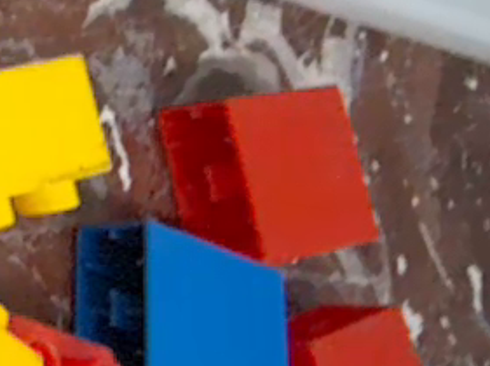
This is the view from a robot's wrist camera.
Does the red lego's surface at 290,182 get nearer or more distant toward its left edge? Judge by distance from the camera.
nearer
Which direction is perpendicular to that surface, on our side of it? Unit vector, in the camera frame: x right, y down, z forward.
[0.84, -0.12, -0.53]
